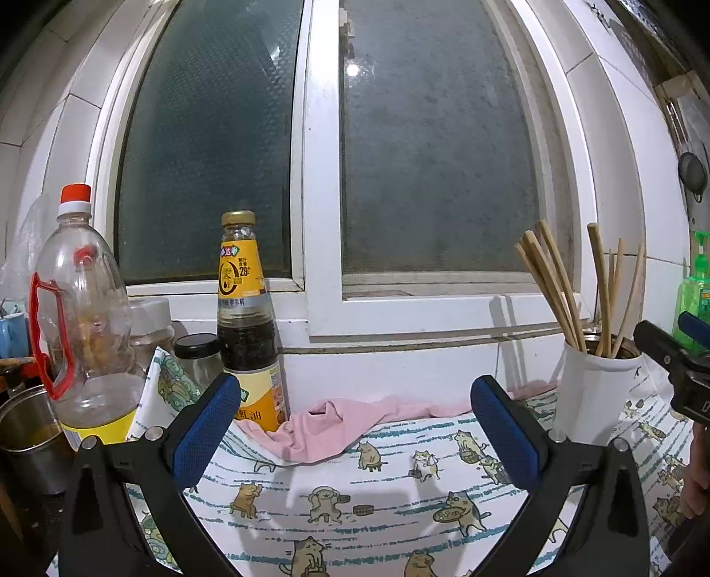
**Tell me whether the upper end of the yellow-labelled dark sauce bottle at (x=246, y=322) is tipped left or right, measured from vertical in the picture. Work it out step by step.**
Ends: upper (x=235, y=211); lower (x=270, y=431)
Result: Left.

